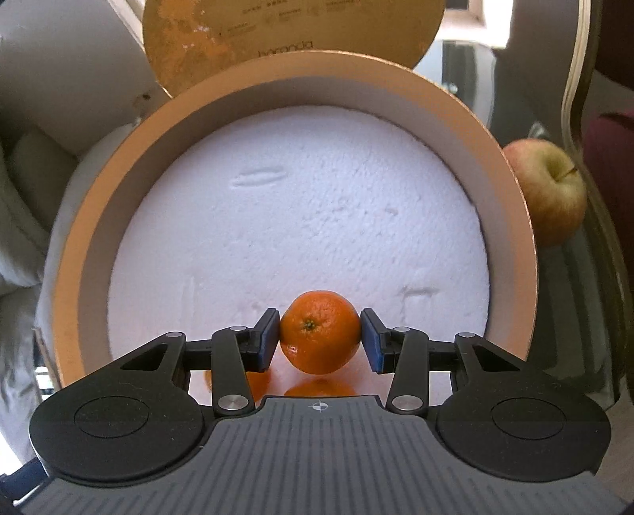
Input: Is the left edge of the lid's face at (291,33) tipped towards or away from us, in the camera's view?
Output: Away from us
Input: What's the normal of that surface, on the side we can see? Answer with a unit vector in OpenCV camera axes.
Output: (-0.22, 0.47, -0.86)
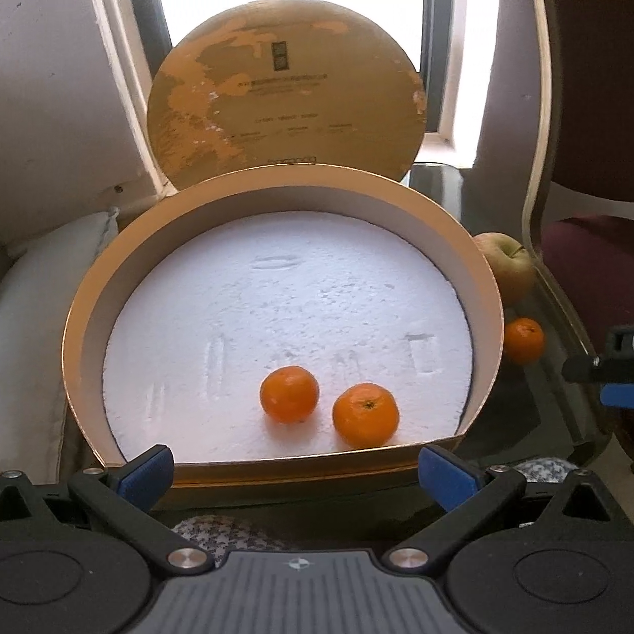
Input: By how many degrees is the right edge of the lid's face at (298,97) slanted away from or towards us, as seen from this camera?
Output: Towards us by 3°
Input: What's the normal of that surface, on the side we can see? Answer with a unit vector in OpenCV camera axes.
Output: (-0.01, 0.21, -0.98)
